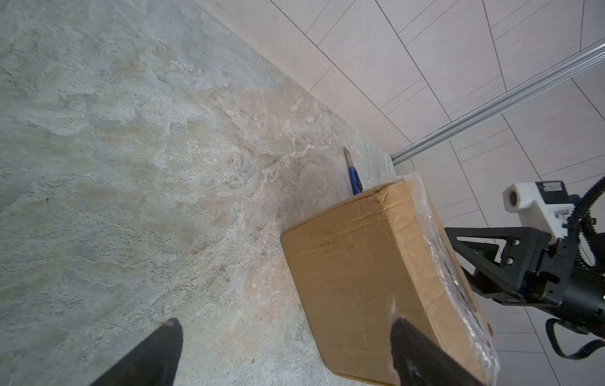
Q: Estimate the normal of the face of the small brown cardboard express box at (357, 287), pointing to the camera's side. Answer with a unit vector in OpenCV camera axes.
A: [-0.63, 0.09, -0.77]
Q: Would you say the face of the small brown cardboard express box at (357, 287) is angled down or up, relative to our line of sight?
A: Down
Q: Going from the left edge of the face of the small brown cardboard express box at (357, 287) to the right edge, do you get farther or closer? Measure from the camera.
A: Closer
